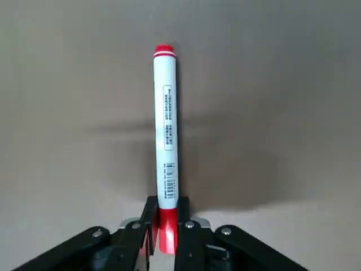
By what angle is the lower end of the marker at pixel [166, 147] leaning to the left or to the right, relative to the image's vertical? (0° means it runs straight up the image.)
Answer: Right by 1 degree.
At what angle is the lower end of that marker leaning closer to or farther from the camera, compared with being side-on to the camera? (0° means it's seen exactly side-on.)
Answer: 0 degrees.
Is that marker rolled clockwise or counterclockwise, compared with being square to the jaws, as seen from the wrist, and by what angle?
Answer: CCW by 1 degree.
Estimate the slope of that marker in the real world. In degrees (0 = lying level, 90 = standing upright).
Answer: 0 degrees.
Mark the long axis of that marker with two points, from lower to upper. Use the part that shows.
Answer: [168, 254] and [164, 44]
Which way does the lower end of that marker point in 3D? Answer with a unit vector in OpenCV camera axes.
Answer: x=0.02, y=1.00, z=-0.05
